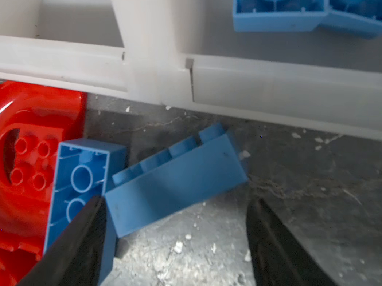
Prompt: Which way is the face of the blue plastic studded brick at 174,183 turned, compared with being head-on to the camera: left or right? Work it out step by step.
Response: Normal (right, down, forward): [-0.23, 0.15, -0.96]
Result: left

